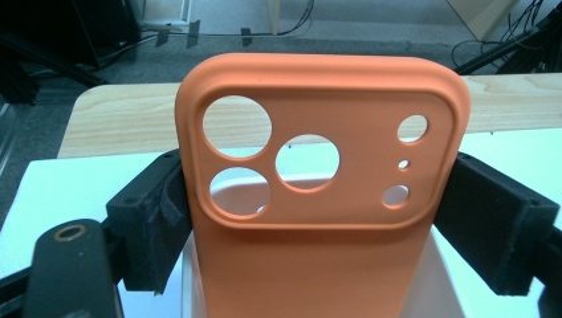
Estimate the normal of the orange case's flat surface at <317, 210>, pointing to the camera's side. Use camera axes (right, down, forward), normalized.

(0.02, 0.43, -0.90)

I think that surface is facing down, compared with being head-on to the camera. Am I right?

Yes.

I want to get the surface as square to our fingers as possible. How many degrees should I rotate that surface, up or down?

Turn it up by 8°.

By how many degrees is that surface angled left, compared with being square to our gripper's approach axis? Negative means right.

-1

